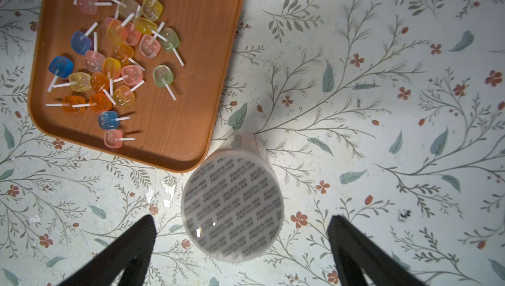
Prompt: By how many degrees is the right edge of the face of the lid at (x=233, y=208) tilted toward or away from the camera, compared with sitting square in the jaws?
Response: Toward the camera by 4°

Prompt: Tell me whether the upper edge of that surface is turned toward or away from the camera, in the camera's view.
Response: Toward the camera

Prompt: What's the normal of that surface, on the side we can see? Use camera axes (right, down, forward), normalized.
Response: (-0.03, 0.13, -0.99)

